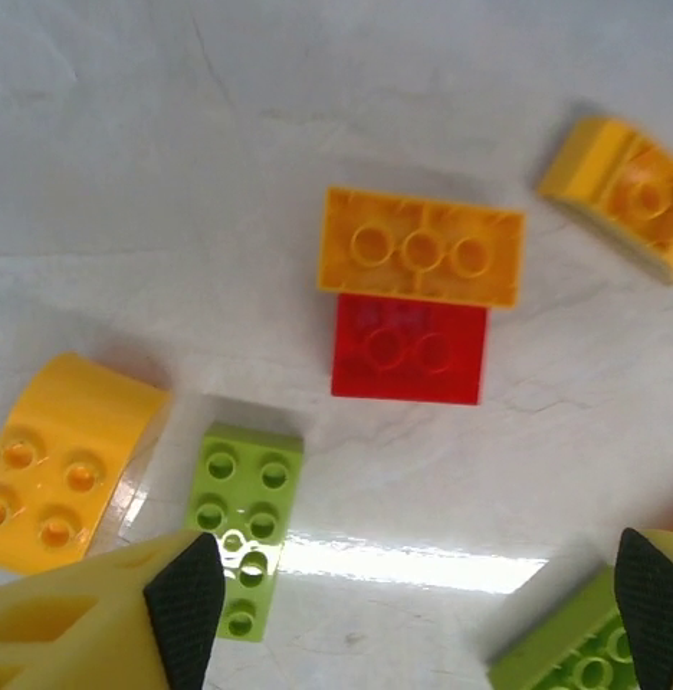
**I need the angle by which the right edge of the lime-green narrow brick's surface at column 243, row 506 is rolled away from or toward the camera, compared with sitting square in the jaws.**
11 degrees away from the camera

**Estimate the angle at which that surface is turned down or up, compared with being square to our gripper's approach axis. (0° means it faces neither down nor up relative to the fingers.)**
24 degrees up

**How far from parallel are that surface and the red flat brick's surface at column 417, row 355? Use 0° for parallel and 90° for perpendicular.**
1 degree

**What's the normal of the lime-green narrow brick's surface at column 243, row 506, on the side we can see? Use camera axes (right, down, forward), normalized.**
[0.05, 0.04, -1.00]

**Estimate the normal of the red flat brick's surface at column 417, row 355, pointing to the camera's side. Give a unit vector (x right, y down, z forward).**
[0.07, 0.05, -1.00]

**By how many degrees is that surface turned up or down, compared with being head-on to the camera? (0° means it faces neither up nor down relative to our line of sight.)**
4 degrees down

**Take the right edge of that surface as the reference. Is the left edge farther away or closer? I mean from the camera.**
closer

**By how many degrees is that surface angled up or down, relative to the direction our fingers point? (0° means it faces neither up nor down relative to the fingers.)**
23 degrees up

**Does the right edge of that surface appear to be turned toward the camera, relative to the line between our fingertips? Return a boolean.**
false

